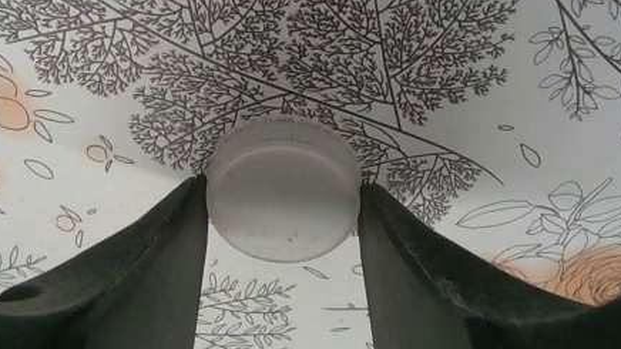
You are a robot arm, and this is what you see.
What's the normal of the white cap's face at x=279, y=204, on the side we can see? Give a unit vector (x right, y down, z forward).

x=0.03, y=0.48, z=-0.87

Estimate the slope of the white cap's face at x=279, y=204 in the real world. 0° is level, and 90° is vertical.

7 degrees.

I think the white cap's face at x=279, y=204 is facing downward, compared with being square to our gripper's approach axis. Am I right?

No.

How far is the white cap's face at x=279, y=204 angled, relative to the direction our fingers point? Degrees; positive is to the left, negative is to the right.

0

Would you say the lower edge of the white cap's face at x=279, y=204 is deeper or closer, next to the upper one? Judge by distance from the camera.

Deeper.

